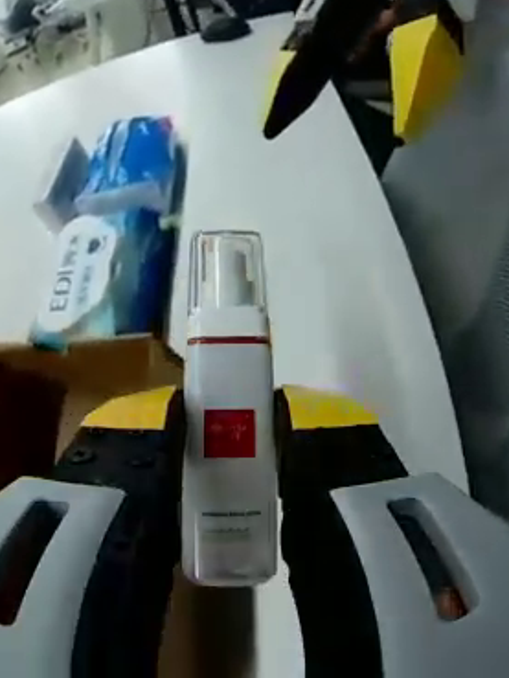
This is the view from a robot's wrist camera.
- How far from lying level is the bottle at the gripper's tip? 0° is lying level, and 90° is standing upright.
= 5°
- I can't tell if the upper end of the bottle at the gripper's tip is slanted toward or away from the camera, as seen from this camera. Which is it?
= Away from the camera
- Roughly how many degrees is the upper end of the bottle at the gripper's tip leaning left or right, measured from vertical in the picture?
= Left by 1°
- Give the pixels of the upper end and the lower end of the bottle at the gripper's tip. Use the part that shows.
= x=225, y=231 and x=233, y=585
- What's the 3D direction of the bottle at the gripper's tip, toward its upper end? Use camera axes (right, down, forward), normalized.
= [-0.06, -0.94, 0.34]
